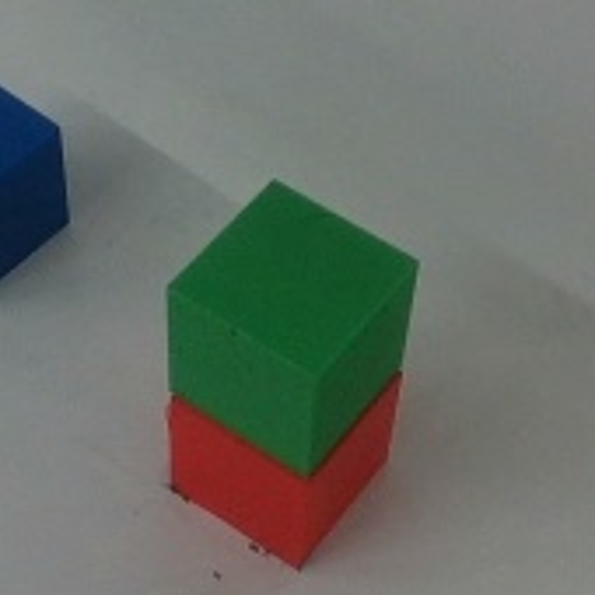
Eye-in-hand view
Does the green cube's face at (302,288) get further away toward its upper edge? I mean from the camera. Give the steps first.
Normal (right, down, forward): x=0.06, y=-0.57, z=-0.82
Result: yes
